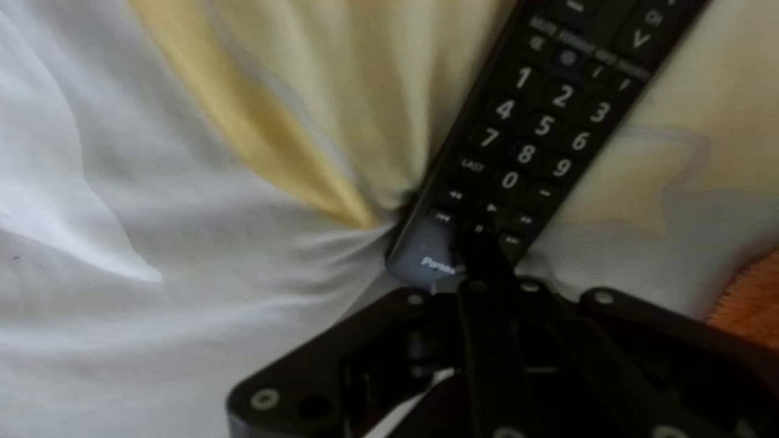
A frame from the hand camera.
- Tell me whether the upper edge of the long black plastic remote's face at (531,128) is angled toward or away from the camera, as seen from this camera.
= Toward.
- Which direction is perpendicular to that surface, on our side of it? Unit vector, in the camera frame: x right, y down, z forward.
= [-0.02, 0.36, -0.93]
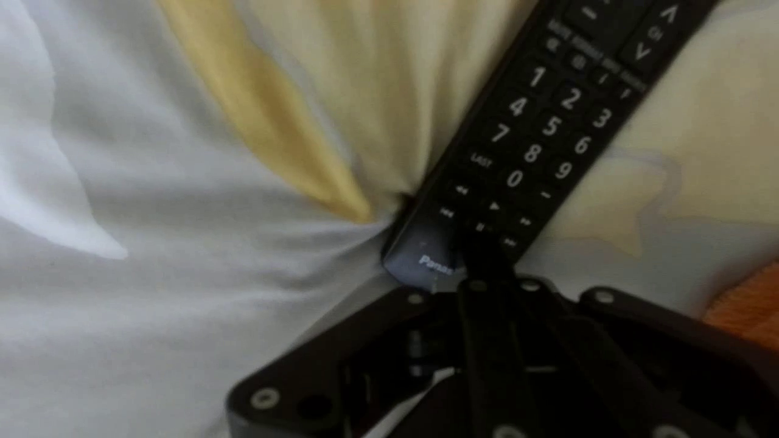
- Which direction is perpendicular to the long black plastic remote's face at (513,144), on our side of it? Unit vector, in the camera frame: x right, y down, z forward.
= [0.08, 0.28, -0.96]
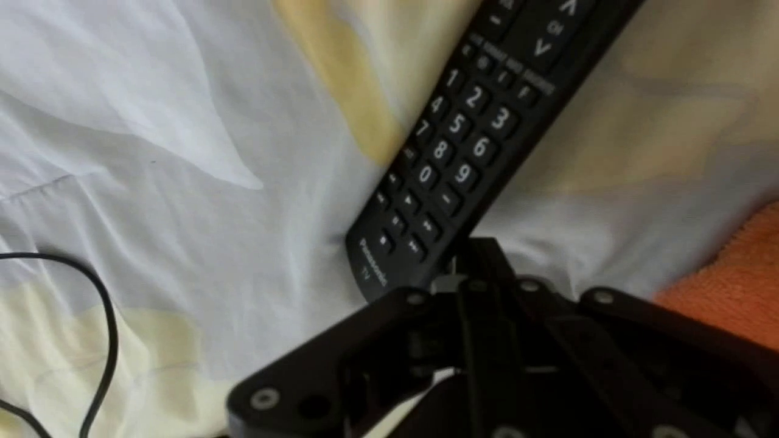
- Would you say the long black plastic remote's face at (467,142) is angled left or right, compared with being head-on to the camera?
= Left.
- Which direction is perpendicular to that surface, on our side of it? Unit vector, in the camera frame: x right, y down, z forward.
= [-0.74, -0.06, -0.67]
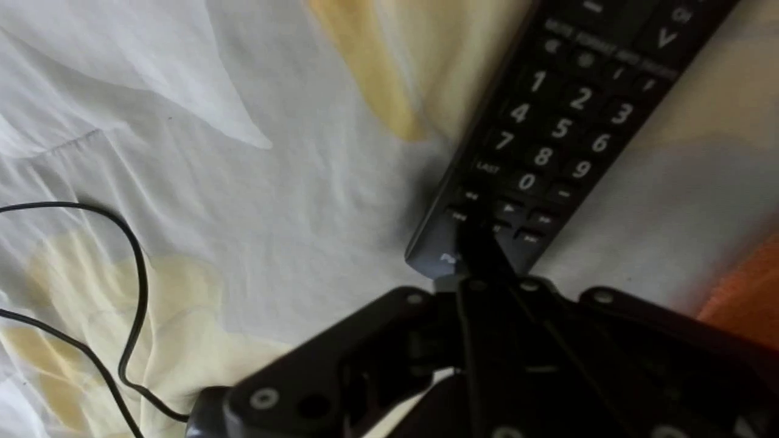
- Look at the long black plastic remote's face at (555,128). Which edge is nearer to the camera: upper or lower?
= Upper.
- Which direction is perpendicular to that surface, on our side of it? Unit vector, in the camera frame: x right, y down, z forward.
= [-0.14, 0.54, -0.83]
